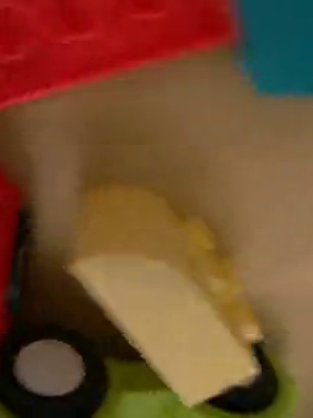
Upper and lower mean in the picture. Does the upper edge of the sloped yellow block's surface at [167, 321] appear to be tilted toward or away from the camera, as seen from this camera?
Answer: toward
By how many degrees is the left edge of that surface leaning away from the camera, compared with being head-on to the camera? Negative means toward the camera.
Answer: -11
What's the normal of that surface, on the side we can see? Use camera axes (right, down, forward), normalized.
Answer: x=0.15, y=0.44, z=-0.89
